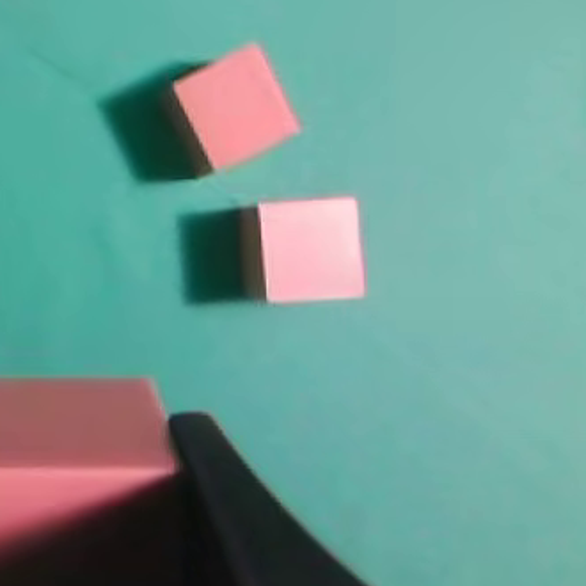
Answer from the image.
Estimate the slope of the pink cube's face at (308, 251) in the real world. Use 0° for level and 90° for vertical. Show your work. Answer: Normal (right, down, forward): x=0.24, y=0.07, z=-0.97
Up: x=0.29, y=0.06, z=-0.96
Result: 3°
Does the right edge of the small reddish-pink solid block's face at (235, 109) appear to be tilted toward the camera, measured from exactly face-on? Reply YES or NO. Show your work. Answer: Normal (right, down, forward): x=0.26, y=0.08, z=-0.96
Result: NO
